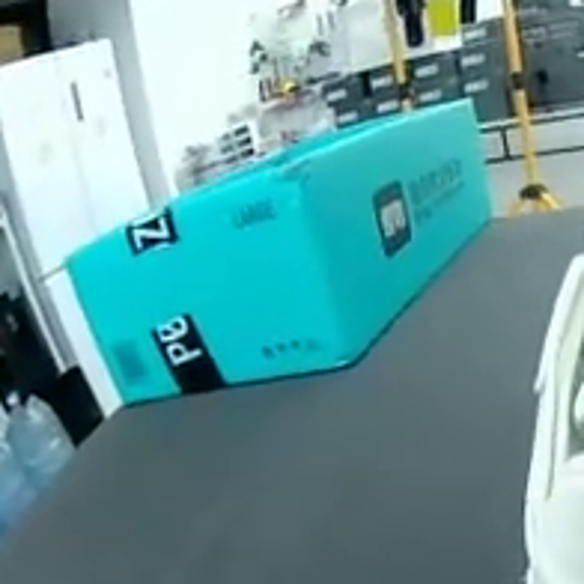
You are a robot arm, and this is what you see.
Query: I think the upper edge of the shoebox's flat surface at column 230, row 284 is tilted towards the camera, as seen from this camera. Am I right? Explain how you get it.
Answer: Normal (right, down, forward): (-0.48, 0.40, -0.78)
Result: Yes
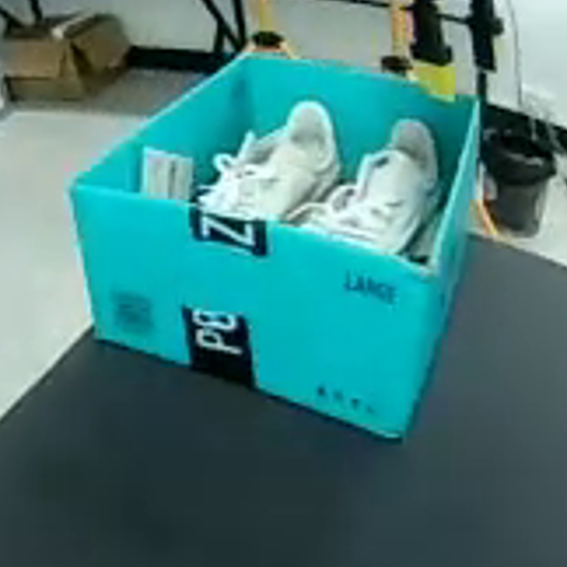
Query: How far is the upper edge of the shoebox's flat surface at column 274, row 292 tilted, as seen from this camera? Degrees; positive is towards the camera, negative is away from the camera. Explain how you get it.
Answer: Normal (right, down, forward): (-0.35, 0.51, -0.79)
Result: 34
